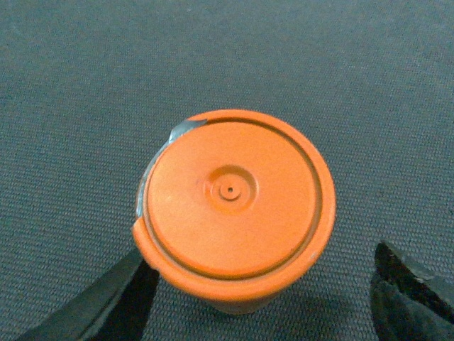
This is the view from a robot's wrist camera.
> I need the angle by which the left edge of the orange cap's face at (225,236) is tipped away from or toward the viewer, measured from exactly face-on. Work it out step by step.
Normal (right, down, forward): (-0.06, -0.42, -0.90)
Result: 4 deg away from the viewer.
